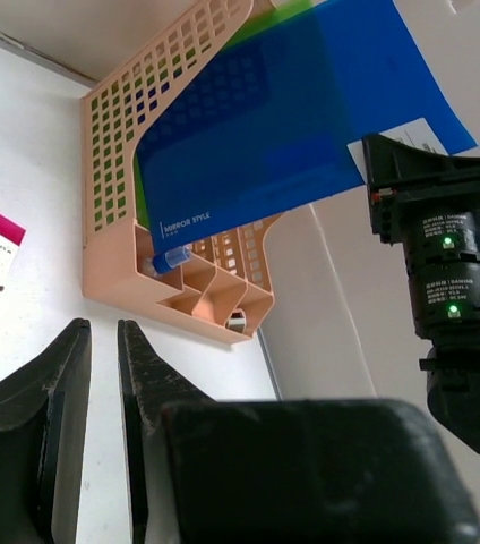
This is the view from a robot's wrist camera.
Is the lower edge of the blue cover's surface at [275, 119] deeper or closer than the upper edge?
Closer.

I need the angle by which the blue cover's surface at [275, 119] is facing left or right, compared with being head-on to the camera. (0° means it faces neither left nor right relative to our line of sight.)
Left by 15°.

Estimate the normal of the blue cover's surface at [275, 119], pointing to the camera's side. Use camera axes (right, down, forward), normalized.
[-0.25, -0.30, -0.92]

